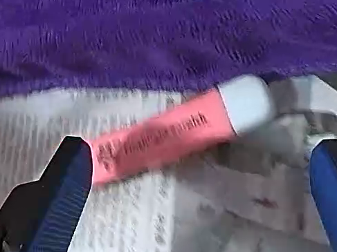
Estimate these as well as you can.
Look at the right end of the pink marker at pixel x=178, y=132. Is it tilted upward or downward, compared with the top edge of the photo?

up

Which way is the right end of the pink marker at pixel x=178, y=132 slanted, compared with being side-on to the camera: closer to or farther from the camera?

closer

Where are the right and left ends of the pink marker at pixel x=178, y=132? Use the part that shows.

x=269, y=91 and x=87, y=169

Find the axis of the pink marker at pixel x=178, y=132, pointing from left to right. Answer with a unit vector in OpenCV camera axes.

(0.87, -0.39, -0.30)

